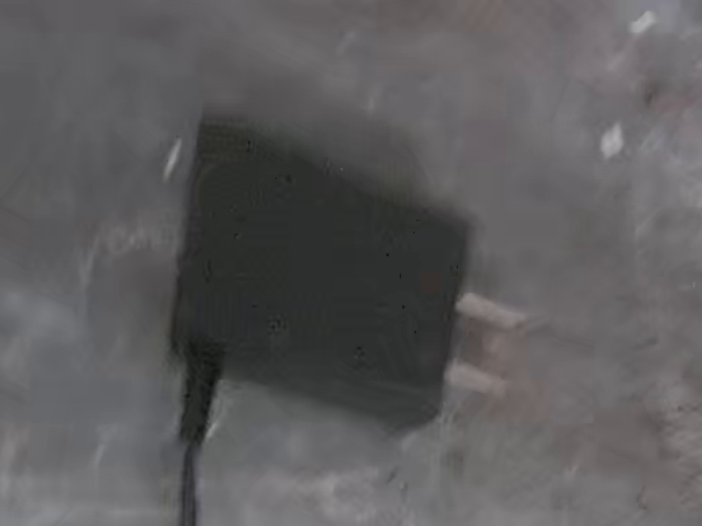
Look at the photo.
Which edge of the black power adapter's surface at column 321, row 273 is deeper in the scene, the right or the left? The right edge.
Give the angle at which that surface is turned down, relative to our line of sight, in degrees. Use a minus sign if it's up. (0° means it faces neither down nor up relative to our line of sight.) -19
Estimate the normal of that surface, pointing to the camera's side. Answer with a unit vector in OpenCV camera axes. [0.23, -0.33, -0.92]
